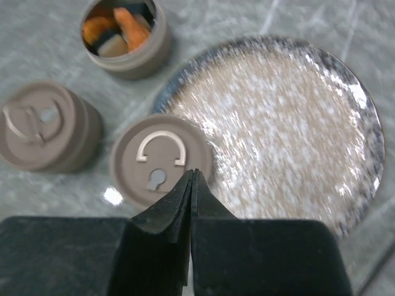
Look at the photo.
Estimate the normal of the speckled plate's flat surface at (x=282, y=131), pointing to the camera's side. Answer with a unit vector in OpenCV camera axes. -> x=-0.20, y=-0.19, z=-0.96
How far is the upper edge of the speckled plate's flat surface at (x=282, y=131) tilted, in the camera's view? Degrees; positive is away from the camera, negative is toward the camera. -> 15
